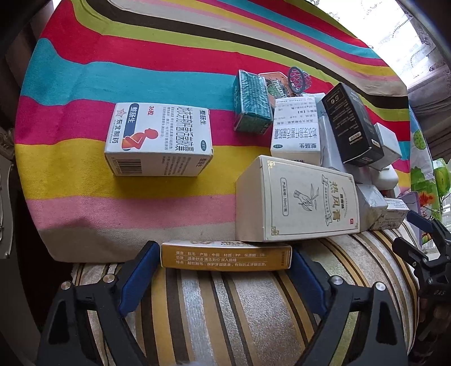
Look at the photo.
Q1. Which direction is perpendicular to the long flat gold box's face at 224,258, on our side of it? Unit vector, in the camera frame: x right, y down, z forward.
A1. (0.06, -0.14, -0.99)

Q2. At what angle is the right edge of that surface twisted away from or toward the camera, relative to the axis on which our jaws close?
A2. Away by 2 degrees.

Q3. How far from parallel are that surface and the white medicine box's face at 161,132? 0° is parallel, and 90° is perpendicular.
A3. 23 degrees.

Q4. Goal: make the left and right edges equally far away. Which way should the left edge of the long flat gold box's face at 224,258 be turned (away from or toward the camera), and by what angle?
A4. Turn it away from the camera by 3 degrees.

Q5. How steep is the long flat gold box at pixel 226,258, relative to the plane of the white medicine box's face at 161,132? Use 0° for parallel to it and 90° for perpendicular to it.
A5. 19 degrees.

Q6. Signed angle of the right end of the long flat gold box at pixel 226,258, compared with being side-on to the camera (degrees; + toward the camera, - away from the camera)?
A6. -6

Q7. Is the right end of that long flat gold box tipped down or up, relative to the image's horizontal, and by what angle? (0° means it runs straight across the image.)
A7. Down by 3 degrees.

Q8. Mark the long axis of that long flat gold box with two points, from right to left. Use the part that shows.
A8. 292,258 and 160,252

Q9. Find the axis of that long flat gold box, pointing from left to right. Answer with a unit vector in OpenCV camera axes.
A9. (1.00, 0.07, 0.05)

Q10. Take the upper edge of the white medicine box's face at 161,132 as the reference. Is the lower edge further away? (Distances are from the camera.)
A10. Nope.

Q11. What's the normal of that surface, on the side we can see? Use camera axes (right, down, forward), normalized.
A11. (0.40, -0.30, -0.87)

